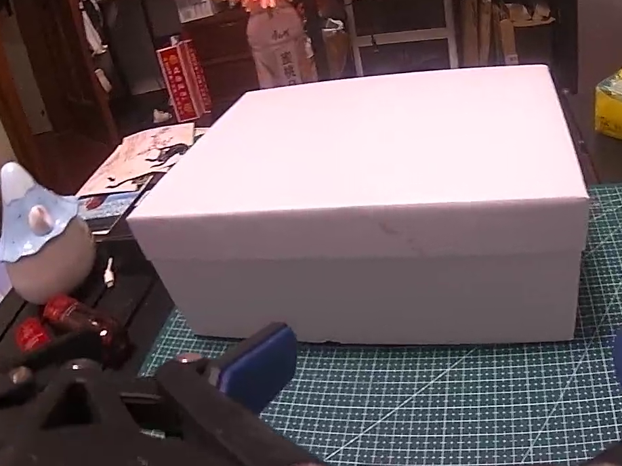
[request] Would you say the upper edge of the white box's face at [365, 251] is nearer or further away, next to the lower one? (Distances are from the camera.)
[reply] Nearer
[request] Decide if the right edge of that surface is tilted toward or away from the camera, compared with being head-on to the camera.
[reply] Toward the camera
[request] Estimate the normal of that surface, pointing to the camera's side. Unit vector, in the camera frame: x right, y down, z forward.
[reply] (-0.29, 0.59, -0.75)
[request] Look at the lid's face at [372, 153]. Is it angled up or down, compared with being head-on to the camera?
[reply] Up
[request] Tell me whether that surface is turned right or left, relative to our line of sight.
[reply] Left
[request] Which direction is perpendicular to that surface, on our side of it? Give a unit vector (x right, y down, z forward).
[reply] (-0.25, -0.79, -0.56)
